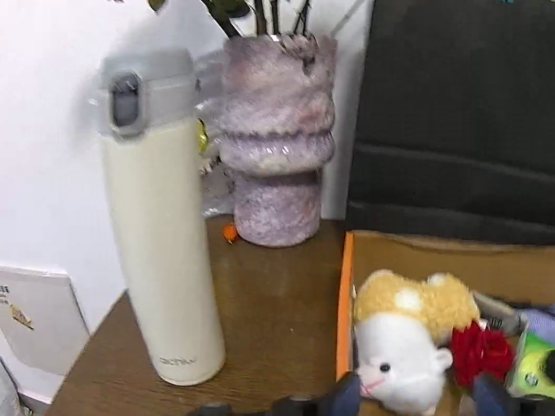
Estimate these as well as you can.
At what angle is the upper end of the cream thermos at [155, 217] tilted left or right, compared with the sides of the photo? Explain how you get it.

Ends: upper [146, 46]; lower [197, 384]
Result: left by 9 degrees

